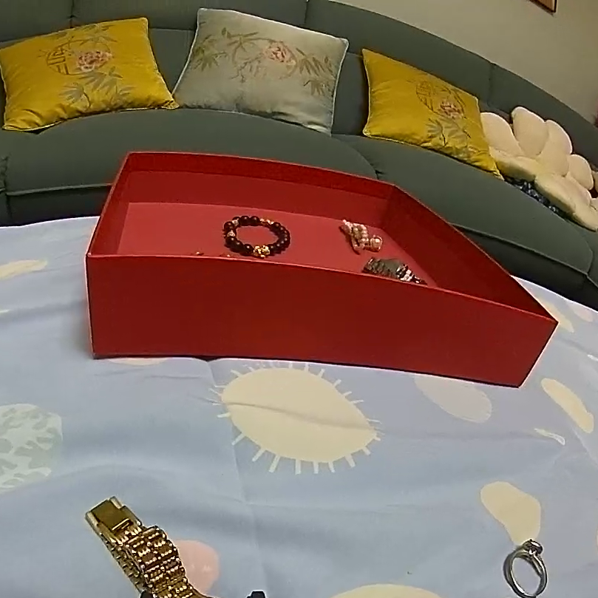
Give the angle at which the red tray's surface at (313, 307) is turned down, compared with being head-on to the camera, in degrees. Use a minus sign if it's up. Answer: 33
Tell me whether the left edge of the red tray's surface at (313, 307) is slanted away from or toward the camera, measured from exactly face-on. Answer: toward the camera
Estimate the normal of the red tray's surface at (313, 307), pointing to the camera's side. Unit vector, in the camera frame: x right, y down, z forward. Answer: (0.22, 0.51, -0.83)
